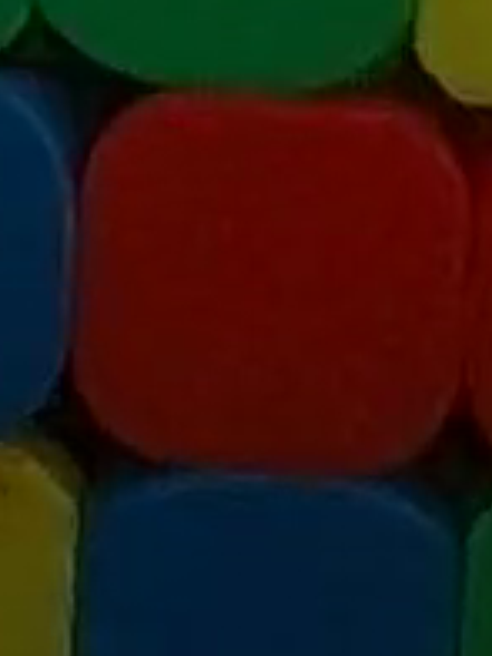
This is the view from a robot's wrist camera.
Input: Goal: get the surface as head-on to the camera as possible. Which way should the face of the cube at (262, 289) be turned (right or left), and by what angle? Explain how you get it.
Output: Normal (right, down, forward): x=-0.08, y=0.25, z=-0.96
Result: Turn it 4° right
